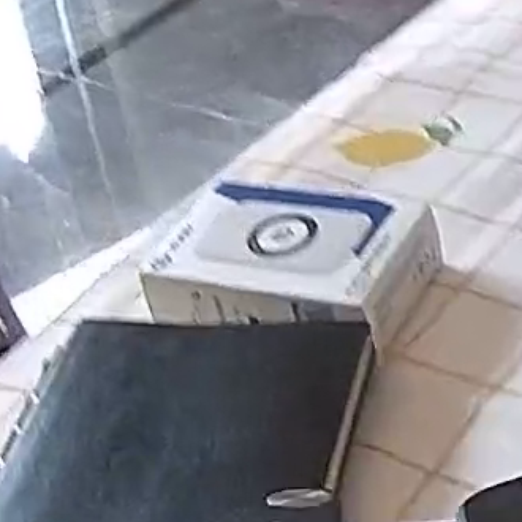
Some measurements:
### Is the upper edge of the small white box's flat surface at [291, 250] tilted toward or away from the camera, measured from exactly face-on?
away from the camera

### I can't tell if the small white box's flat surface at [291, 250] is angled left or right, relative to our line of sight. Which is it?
left

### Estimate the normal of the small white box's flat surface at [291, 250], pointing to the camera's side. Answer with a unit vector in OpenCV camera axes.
(-0.23, -0.81, -0.54)

